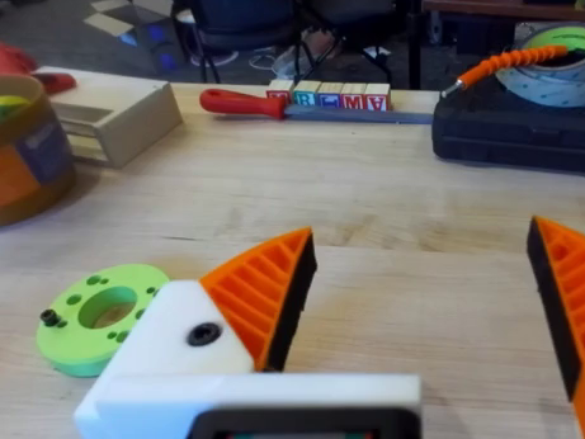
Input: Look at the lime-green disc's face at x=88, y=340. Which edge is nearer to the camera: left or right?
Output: Right
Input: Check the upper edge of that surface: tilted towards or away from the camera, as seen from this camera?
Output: Away
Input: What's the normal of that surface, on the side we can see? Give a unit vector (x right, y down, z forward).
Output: [-0.16, -0.75, -0.65]
